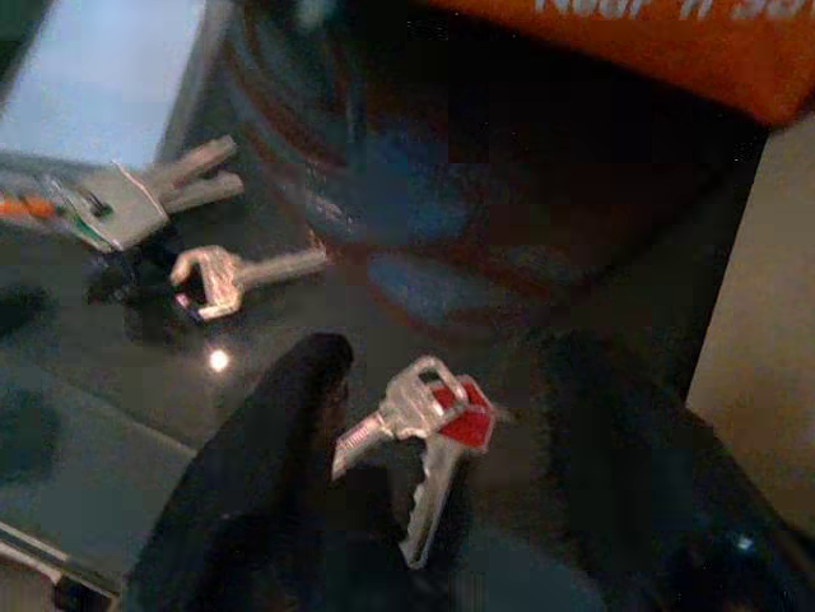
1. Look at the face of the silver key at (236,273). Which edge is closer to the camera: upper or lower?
the lower edge
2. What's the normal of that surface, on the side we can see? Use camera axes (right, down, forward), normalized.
[0.20, -0.30, -0.93]
